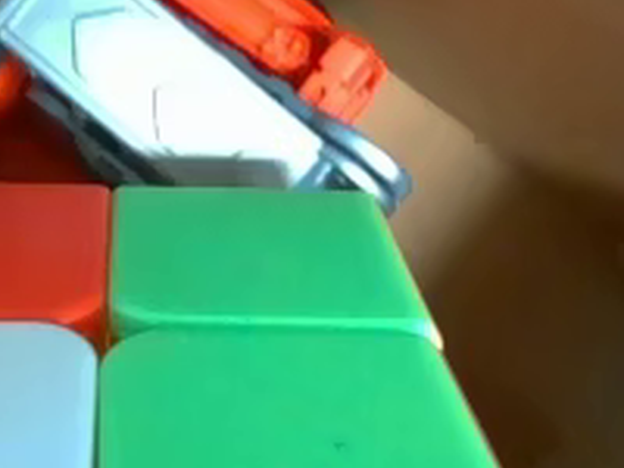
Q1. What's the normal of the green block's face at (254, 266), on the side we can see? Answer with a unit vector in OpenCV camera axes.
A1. (0.12, -0.84, -0.53)

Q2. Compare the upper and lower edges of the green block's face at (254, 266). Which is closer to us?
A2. lower

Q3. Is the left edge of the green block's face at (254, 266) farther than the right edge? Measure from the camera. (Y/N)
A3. N

